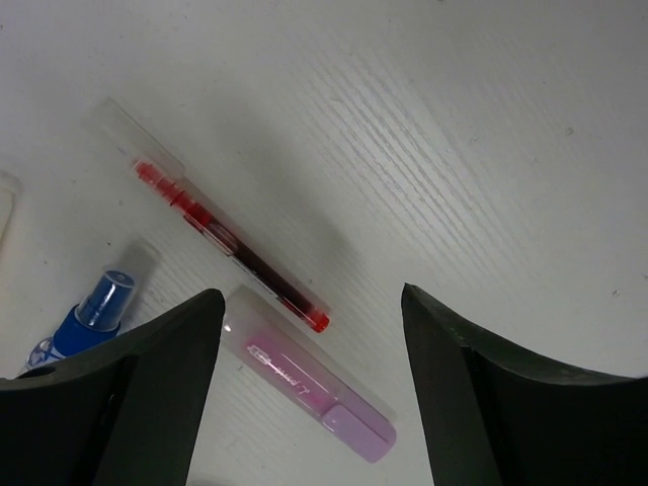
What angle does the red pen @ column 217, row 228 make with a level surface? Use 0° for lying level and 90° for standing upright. 2°
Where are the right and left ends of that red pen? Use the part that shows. column 322, row 331 and column 96, row 109
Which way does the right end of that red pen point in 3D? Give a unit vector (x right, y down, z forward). [0.68, 0.71, 0.19]
